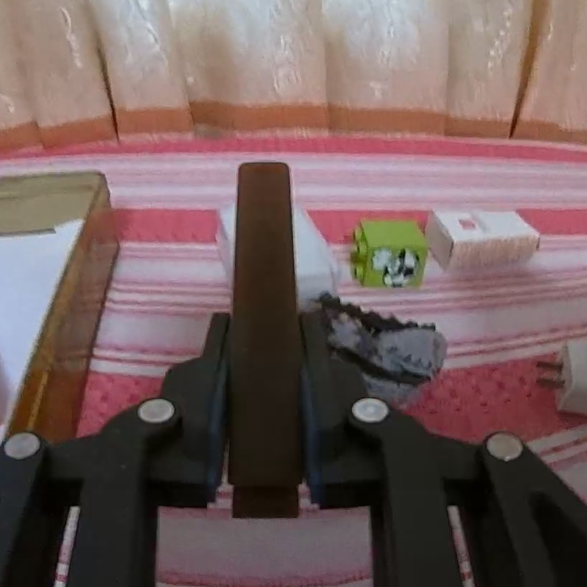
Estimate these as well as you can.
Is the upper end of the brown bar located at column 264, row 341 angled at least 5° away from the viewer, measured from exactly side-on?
Yes.

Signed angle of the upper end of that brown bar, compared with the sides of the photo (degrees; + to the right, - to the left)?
0

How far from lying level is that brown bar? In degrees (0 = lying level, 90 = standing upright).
21°.

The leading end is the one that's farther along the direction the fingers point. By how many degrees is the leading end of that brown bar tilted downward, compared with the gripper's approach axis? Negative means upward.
-35

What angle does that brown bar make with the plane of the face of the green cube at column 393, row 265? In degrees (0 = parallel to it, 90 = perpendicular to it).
66°.

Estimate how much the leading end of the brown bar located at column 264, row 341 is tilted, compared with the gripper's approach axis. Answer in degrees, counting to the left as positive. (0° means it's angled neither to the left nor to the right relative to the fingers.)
0

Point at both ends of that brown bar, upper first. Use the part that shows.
column 263, row 163 and column 264, row 517

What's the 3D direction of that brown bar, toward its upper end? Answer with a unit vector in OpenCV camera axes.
[-0.04, -0.87, 0.49]

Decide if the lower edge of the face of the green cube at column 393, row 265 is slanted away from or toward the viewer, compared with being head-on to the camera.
Away from the viewer.

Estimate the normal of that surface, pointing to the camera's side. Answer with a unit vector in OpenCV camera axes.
[0.04, 0.60, -0.80]

